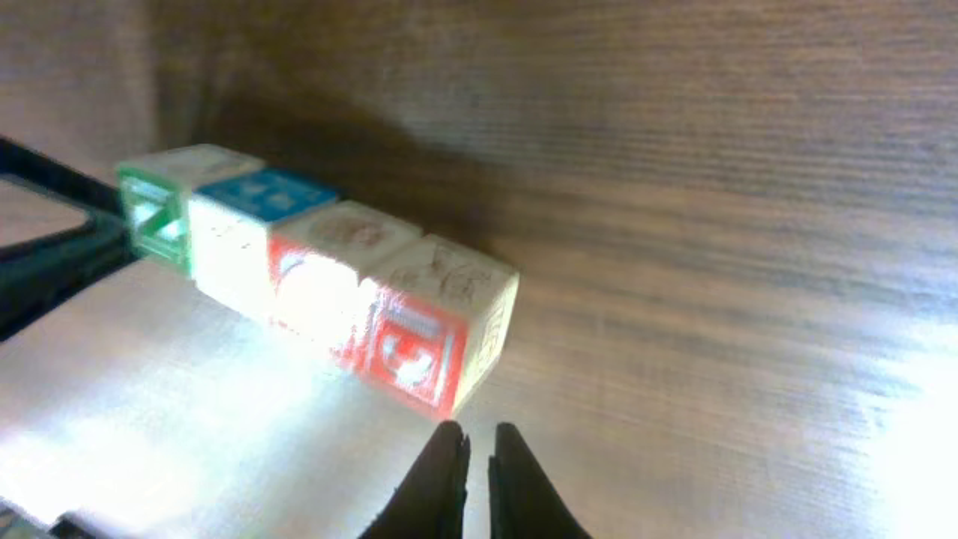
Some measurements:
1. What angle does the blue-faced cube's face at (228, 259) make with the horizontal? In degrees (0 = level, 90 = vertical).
1°
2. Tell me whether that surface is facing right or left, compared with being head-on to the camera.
left
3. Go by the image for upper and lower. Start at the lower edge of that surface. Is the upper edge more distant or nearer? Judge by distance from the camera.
nearer
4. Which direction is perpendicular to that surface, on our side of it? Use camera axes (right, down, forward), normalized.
x=-0.44, y=0.36, z=-0.82
